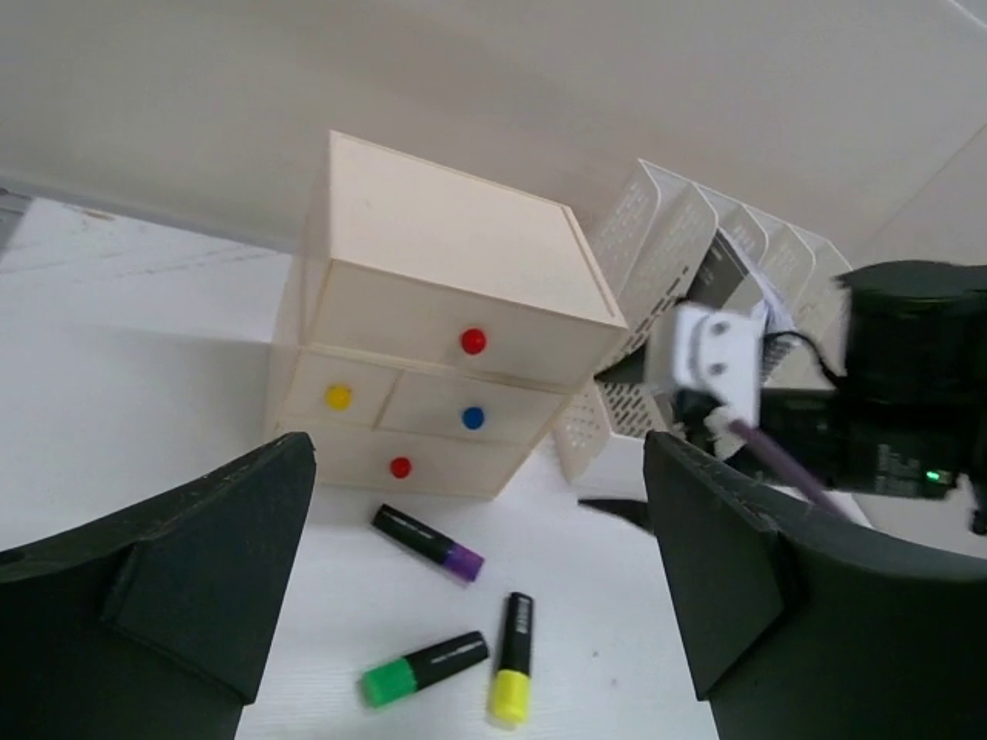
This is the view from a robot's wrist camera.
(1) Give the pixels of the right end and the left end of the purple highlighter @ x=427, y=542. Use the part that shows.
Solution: x=480, y=571 and x=376, y=513
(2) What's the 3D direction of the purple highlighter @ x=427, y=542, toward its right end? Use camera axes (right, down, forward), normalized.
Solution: (0.87, 0.49, -0.01)
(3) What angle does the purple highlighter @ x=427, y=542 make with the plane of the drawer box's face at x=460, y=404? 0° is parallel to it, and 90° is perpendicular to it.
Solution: 32 degrees
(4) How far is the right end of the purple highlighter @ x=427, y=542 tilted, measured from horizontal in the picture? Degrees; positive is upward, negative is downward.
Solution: -29
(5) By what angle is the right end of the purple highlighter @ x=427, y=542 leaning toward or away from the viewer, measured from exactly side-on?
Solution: Away from the viewer by 2 degrees
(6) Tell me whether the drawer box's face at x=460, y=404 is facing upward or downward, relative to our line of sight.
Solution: Downward
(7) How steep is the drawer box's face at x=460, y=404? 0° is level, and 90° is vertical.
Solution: 90 degrees
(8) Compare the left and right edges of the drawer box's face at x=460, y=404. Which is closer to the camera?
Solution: The left edge
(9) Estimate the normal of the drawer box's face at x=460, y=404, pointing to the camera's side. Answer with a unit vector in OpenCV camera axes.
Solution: (0.19, 0.73, -0.66)
